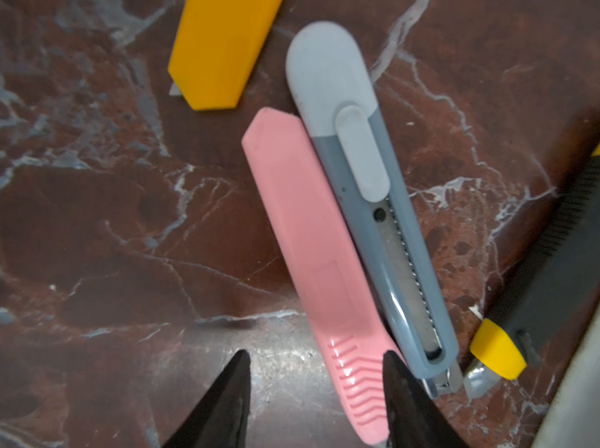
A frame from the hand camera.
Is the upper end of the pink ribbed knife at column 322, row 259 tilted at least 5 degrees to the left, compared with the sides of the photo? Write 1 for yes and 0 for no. 1
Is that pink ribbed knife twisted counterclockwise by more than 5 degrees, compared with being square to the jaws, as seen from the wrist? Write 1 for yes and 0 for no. 1
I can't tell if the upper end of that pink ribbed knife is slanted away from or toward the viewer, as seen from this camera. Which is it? Toward
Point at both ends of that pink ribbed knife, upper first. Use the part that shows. column 270, row 106 and column 384, row 440
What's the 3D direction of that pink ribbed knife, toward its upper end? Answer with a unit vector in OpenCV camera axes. [-0.34, -0.92, -0.16]
